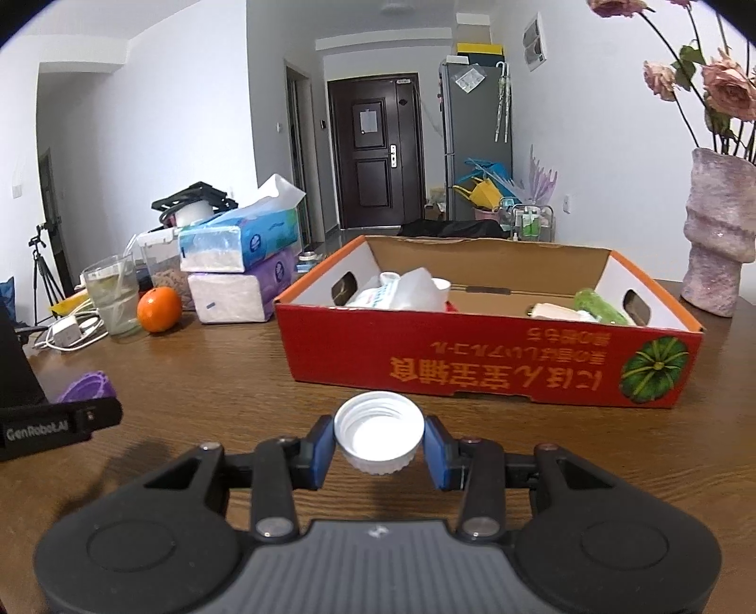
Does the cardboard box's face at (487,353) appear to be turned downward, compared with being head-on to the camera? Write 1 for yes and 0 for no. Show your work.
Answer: Normal (right, down, forward): [-0.25, 0.45, -0.86]
Result: 1
